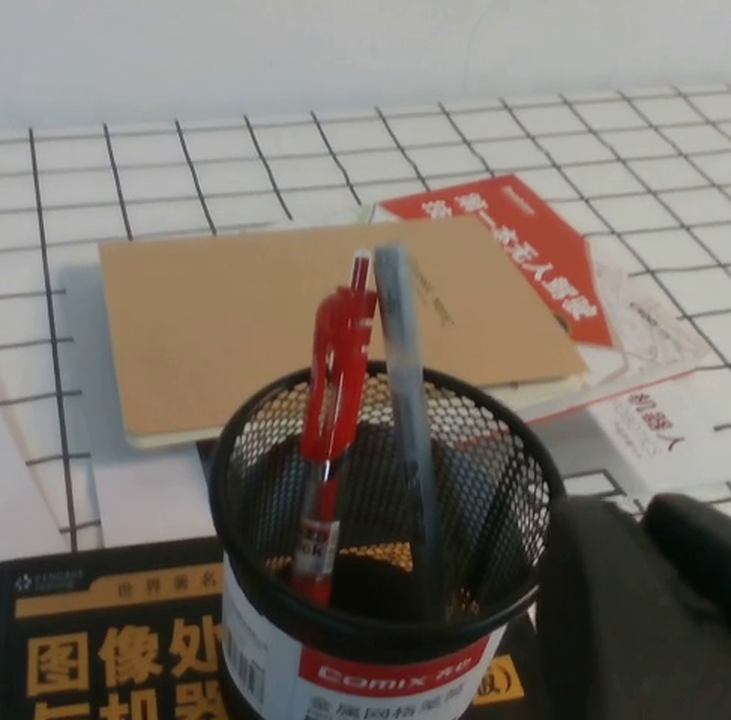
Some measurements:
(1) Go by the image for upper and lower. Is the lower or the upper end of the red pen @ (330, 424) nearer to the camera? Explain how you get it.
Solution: Ends: upper (353, 251); lower (307, 601)
Axis, lower to upper (right, down, forward): (0.13, -0.98, -0.14)
Result: Upper.
